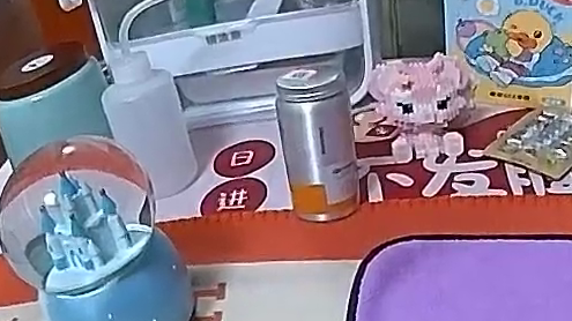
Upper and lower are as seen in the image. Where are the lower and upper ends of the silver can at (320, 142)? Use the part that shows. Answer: (329, 220) and (310, 65)
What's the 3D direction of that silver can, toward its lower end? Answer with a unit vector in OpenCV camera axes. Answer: (0.15, 0.91, 0.38)
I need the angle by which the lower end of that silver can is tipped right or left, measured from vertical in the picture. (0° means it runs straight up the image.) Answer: 7° right
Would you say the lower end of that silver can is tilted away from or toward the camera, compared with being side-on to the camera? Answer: away from the camera
